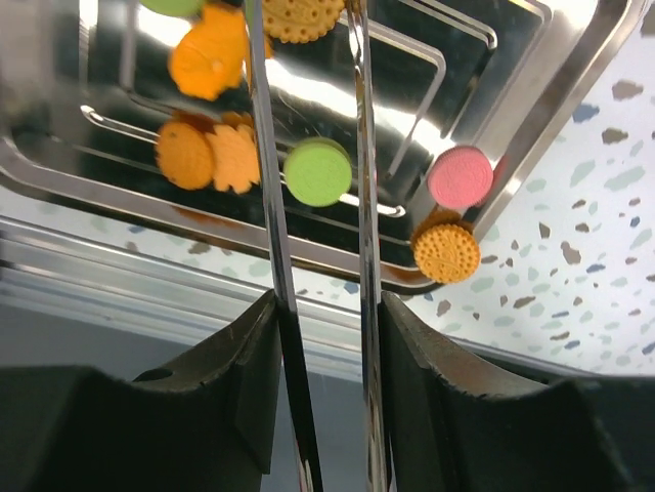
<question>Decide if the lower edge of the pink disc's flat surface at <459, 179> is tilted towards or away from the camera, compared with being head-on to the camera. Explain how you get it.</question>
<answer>Normal (right, down, forward): (0.02, 0.58, -0.81)
Result: away</answer>
